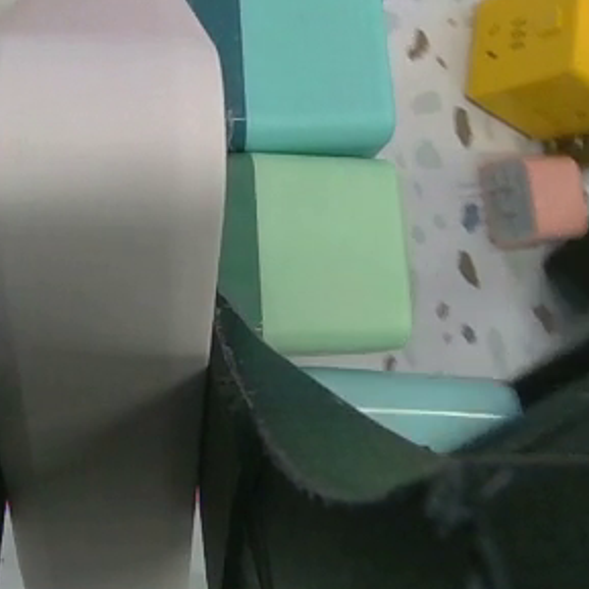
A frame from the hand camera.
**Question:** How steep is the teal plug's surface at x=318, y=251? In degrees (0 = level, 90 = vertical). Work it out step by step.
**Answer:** Normal (right, down, forward): (0.28, -0.15, -0.95)
Up: (0.66, -0.04, -0.75)
Result: 25°

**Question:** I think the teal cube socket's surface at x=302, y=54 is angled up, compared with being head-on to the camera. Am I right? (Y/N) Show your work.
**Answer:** Normal (right, down, forward): (0.22, -0.15, -0.97)
Result: Y

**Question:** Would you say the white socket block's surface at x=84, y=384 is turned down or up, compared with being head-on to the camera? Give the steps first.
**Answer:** Normal (right, down, forward): (0.19, 0.69, -0.70)
Result: down

